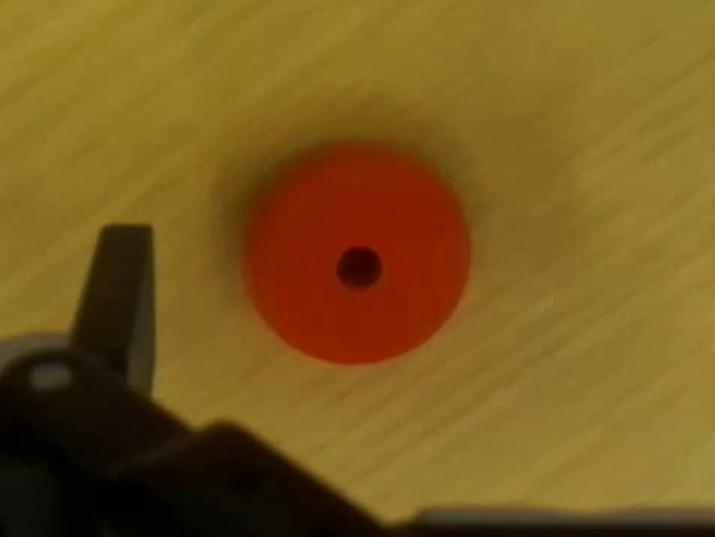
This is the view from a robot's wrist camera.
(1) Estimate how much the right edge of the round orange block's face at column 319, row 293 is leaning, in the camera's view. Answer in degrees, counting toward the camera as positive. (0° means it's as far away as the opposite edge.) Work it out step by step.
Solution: Normal (right, down, forward): x=0.09, y=0.35, z=-0.93
Result: -4
